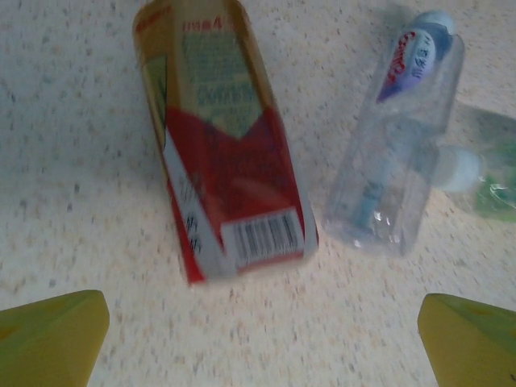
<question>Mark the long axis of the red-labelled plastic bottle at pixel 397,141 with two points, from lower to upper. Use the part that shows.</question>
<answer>362,249 and 439,10</answer>
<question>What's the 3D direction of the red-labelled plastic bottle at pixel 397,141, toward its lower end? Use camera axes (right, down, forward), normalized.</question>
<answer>[-0.36, 0.92, -0.14]</answer>
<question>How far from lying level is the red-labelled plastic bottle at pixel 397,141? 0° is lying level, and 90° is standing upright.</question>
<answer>7 degrees</answer>
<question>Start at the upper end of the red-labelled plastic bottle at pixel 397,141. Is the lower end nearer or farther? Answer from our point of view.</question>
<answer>nearer</answer>
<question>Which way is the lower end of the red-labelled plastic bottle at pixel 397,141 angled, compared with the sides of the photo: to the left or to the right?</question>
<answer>left</answer>
